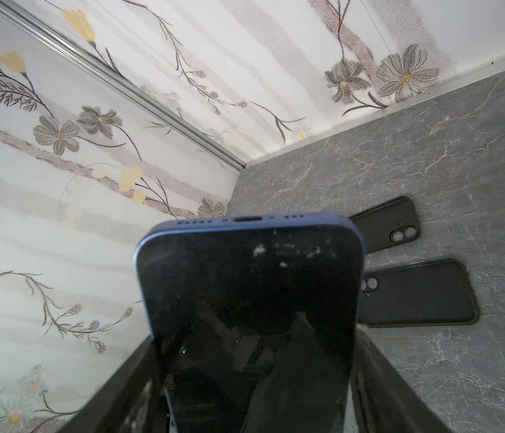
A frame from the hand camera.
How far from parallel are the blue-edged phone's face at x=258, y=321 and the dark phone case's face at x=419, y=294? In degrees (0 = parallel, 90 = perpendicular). 70 deg
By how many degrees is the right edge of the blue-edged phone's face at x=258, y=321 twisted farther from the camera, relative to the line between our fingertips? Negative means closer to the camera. 0
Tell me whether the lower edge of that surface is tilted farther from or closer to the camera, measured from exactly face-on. farther from the camera
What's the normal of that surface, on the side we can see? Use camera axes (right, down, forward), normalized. (0.00, 0.37, -0.93)
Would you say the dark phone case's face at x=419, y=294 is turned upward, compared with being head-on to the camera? yep
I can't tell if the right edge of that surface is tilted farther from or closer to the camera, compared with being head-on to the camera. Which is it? closer to the camera
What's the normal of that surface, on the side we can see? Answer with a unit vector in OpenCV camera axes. (-0.76, -0.39, -0.52)
